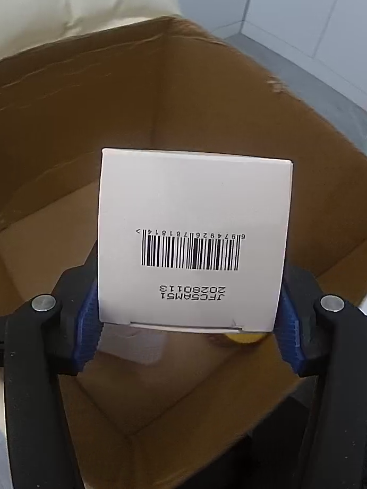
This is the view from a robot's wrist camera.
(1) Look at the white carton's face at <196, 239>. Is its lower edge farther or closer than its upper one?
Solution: Farther.
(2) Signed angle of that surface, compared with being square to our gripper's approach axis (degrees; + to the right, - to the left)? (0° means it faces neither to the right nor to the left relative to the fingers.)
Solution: -3
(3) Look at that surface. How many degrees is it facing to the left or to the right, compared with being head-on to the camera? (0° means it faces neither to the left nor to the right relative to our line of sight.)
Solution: 0 degrees.
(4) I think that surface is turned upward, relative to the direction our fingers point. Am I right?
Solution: Yep.
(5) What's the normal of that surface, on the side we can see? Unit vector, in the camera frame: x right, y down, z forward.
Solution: (-0.04, 0.20, -0.98)
